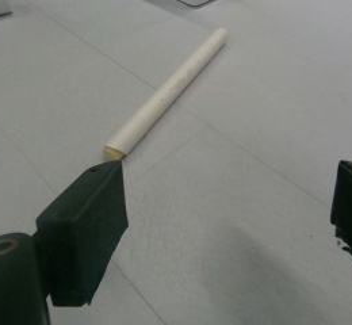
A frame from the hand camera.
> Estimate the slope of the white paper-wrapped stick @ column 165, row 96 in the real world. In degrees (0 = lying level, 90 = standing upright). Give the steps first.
Ends: lower column 107, row 159; upper column 225, row 30
Axis, upper to lower (right, down, forward): x=-0.52, y=0.71, z=-0.48
Up: x=-0.06, y=-0.61, z=-0.79
Result: 1°.
